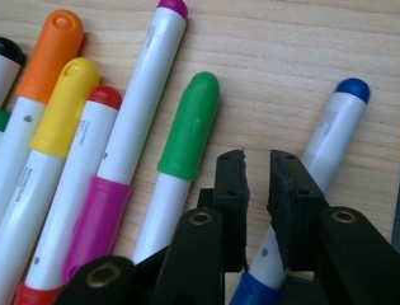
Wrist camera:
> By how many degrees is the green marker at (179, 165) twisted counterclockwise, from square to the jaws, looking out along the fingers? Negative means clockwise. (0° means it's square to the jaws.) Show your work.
Ends: upper (208, 72); lower (147, 265)
Axis, lower to upper (right, down, forward): x=0.30, y=-0.95, z=0.05
Fingers: x=0.10, y=-0.31, z=0.95
Result: -18
